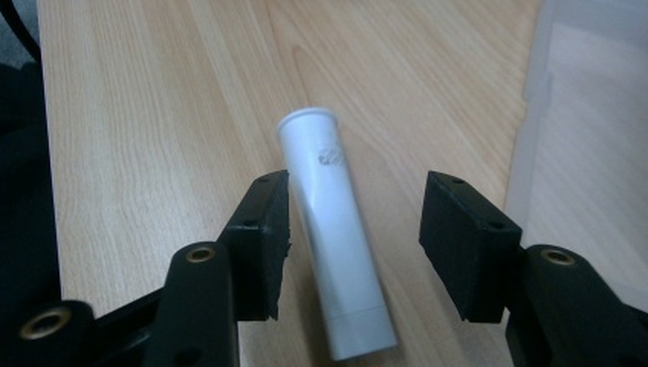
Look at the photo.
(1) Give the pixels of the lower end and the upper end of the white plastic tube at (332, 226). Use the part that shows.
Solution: (367, 353) and (300, 109)
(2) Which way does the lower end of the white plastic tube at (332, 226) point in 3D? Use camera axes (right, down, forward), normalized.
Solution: (0.25, 0.91, -0.34)
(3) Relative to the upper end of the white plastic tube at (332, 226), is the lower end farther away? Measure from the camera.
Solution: nope
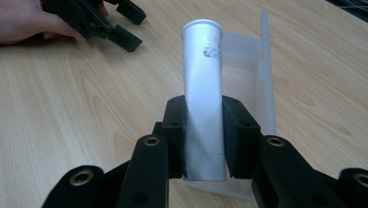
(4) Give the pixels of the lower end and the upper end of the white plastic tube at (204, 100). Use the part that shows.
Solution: (208, 180) and (199, 19)
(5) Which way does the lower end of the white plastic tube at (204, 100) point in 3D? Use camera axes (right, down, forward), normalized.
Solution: (0.01, 0.95, -0.32)
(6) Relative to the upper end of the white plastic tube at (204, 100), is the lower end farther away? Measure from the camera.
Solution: nope
